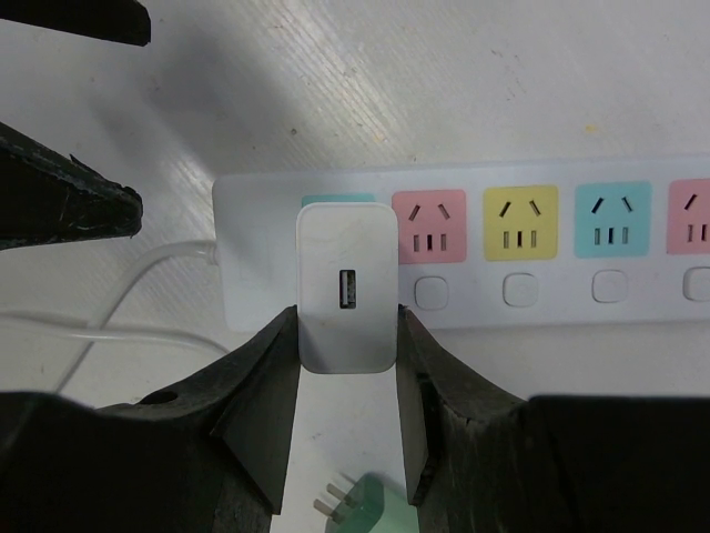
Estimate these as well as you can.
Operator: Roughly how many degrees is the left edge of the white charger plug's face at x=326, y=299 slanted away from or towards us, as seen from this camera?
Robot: away from us by 4°
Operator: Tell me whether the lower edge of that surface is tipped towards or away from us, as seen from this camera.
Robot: away from us
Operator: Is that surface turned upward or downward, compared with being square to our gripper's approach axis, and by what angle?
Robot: upward by 43°
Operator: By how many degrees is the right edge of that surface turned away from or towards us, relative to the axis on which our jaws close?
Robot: away from us by 2°
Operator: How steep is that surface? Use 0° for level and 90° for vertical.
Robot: 4°
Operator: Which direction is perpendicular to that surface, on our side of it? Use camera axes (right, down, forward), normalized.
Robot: (0.00, 0.13, -0.99)
